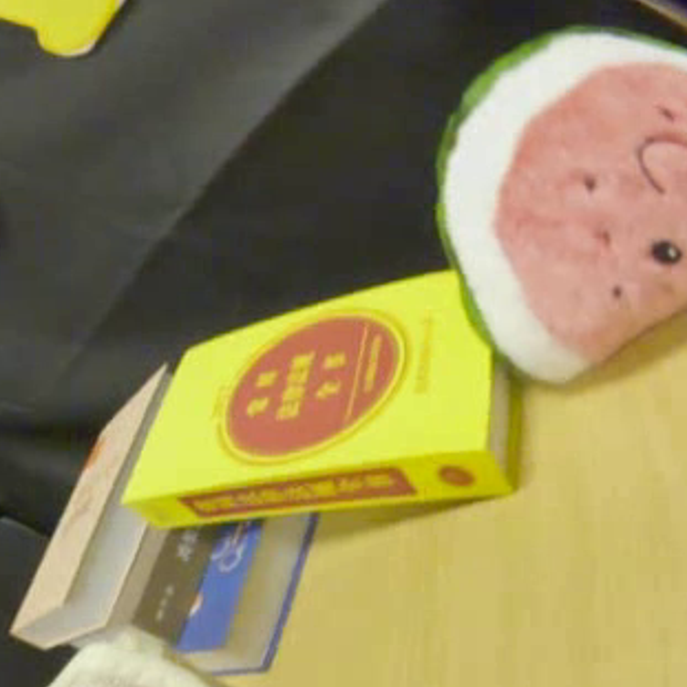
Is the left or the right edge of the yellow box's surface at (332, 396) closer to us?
Right.
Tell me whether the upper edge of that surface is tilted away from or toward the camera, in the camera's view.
Away.
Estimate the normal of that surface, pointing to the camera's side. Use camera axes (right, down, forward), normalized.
(-0.51, -0.67, -0.54)
